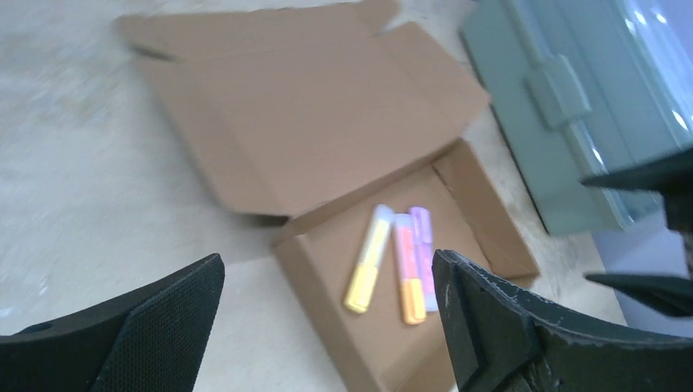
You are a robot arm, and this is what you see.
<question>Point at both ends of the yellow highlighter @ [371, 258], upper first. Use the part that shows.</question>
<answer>[386, 206] and [354, 311]</answer>
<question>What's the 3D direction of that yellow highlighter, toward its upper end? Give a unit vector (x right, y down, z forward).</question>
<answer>x=0.30, y=-0.77, z=0.56</answer>
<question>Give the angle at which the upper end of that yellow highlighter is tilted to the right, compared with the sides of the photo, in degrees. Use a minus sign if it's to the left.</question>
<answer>17</answer>
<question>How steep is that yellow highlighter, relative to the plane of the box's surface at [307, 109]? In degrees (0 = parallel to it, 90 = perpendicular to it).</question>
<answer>5 degrees</answer>
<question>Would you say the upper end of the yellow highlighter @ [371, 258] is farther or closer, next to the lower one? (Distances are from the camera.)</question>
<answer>Farther</answer>
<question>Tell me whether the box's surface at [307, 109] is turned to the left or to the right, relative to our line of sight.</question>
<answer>Right</answer>
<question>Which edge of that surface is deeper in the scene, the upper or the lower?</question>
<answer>Upper</answer>
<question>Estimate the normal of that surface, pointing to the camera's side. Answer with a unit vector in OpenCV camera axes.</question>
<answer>x=0.33, y=-0.54, z=-0.78</answer>
